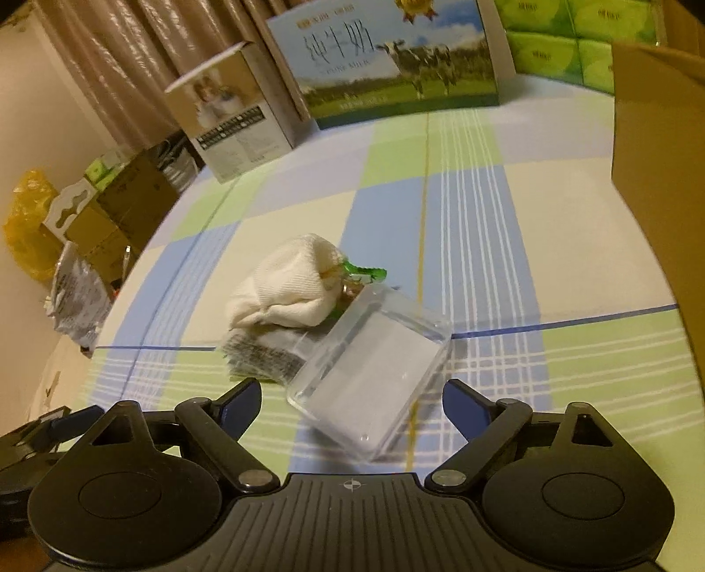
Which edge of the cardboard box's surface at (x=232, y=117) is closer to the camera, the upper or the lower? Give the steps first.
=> Normal (right, down, forward): (0.07, 0.73, -0.68)
Result: the upper edge
